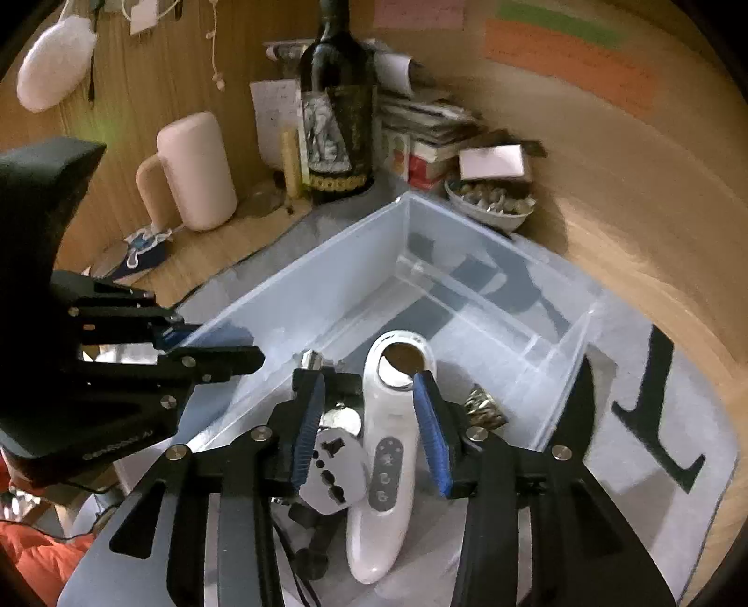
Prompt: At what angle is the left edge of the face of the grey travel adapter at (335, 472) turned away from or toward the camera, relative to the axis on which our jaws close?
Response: Away by 4 deg

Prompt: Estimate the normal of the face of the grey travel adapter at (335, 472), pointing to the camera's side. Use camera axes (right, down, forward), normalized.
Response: x=-0.04, y=-0.50, z=-0.87

